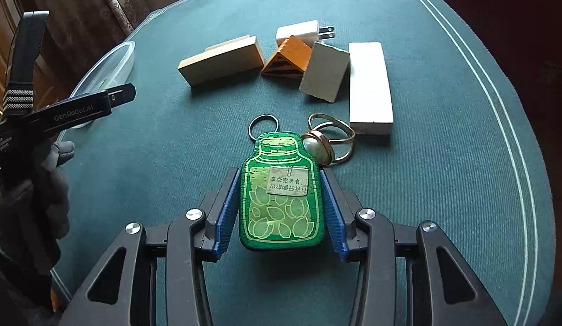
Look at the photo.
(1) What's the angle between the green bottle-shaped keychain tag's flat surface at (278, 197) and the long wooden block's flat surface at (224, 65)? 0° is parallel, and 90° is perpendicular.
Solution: 89 degrees
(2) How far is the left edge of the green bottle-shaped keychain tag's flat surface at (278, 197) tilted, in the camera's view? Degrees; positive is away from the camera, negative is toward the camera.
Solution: 2
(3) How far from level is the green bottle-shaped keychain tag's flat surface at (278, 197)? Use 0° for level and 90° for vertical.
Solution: 13 degrees
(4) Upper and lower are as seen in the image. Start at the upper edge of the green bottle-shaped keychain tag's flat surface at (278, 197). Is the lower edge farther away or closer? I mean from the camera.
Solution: closer
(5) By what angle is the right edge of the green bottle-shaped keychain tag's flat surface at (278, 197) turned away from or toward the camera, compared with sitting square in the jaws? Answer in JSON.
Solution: {"direction": "toward", "degrees": 1}
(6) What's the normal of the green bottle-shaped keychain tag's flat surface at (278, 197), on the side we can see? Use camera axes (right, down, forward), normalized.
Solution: (-0.02, -0.40, -0.92)
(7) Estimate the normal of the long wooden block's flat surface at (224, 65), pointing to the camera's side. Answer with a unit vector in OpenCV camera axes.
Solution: (0.06, 0.91, -0.41)
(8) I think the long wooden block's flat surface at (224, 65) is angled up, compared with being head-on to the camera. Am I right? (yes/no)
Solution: no
